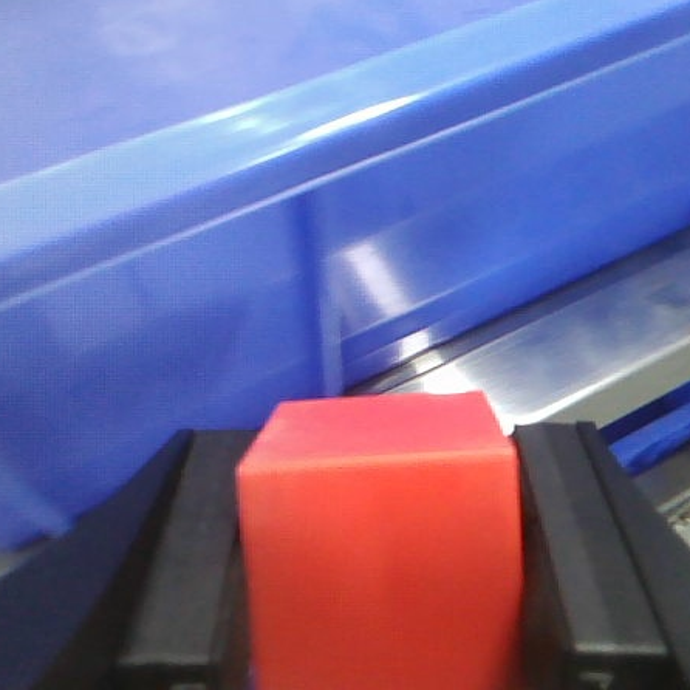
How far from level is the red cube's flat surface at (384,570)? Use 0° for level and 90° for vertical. 45 deg
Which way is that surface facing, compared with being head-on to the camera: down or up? Down
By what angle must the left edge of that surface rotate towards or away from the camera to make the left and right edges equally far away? Turn it away from the camera by 4 deg
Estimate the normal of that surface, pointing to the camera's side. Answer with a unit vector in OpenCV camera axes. x=0.01, y=0.24, z=-0.97
